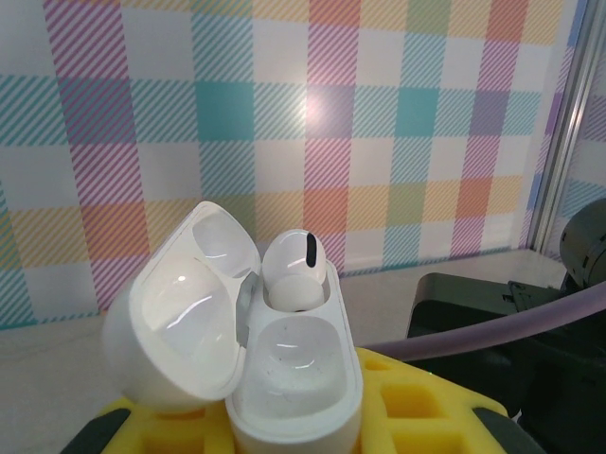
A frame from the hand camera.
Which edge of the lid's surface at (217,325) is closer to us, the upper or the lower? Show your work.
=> Normal (right, down, forward): x=0.72, y=-0.64, z=-0.28
Result: lower
